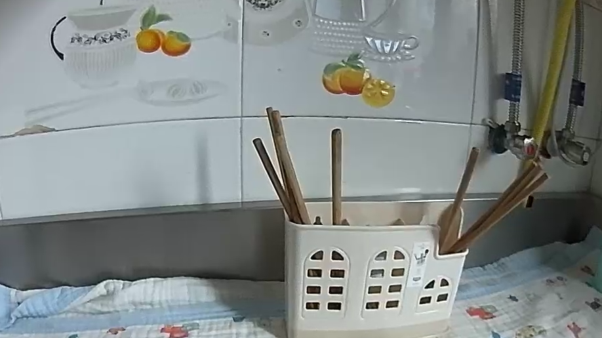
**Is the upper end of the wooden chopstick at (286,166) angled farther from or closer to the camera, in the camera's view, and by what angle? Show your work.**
Ends: upper (270,107); lower (303,224)
Axis, lower to upper (right, down, forward): x=-0.26, y=-0.96, z=-0.09
Result: closer to the camera by 4 degrees

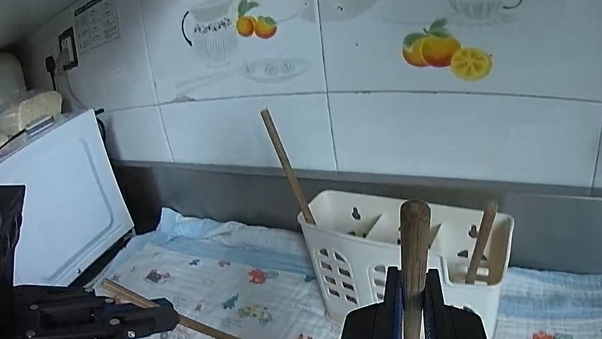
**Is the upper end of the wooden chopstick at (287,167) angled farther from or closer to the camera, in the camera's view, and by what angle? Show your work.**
Ends: upper (263,108); lower (312,225)
Axis, lower to upper (right, down, forward): x=-0.38, y=-0.89, z=-0.26
Result: closer to the camera by 14 degrees

